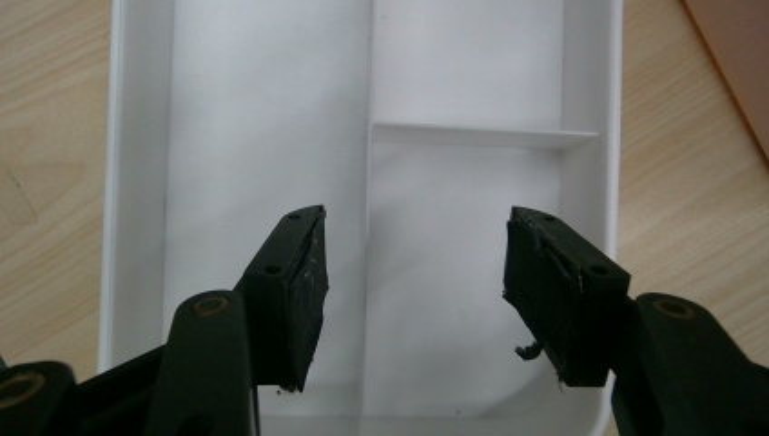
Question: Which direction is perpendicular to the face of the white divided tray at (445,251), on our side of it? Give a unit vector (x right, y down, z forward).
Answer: [0.06, -0.02, -1.00]

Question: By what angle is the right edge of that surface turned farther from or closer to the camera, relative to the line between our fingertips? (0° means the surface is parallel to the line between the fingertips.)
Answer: farther from the camera by 3 deg

